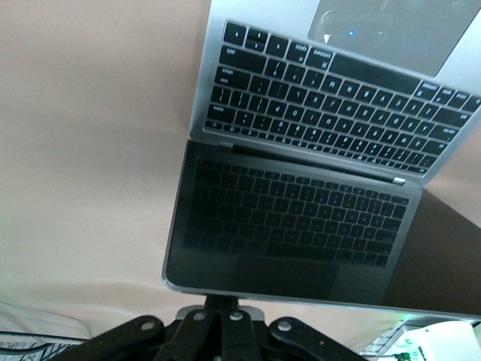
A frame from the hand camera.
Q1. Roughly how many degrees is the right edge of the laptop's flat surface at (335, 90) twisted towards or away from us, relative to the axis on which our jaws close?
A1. away by 3°

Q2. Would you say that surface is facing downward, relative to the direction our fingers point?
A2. yep

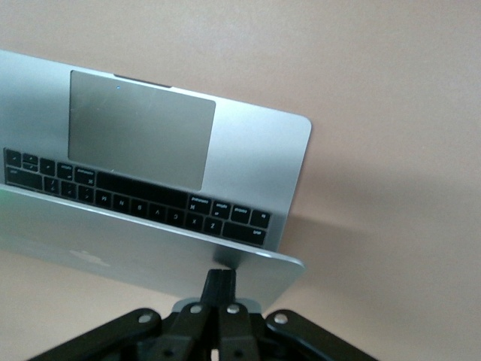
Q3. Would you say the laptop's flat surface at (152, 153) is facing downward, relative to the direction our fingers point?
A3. yep

